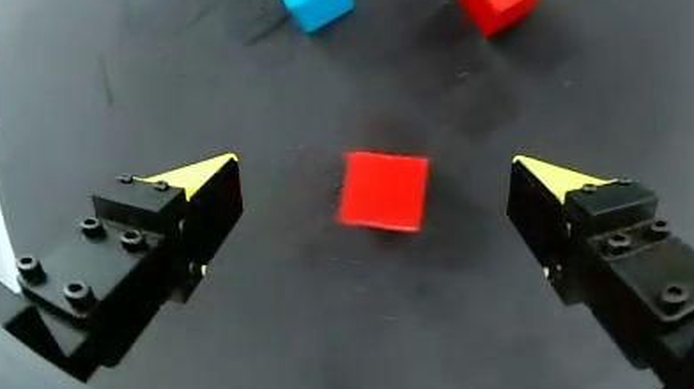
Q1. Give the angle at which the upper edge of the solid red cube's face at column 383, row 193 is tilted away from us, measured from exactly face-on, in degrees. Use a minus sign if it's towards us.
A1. 3

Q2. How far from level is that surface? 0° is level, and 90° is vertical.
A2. 6 degrees

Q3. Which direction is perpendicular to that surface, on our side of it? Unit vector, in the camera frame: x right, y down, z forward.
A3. [-0.12, -0.06, -0.99]

